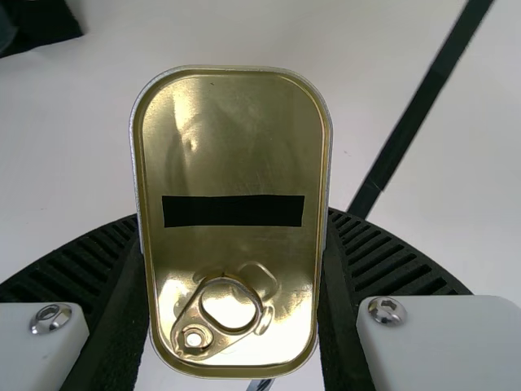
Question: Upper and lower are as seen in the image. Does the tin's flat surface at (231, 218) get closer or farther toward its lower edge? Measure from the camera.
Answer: Farther

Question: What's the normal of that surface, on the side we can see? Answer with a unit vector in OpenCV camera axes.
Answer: x=0.02, y=0.17, z=-0.98

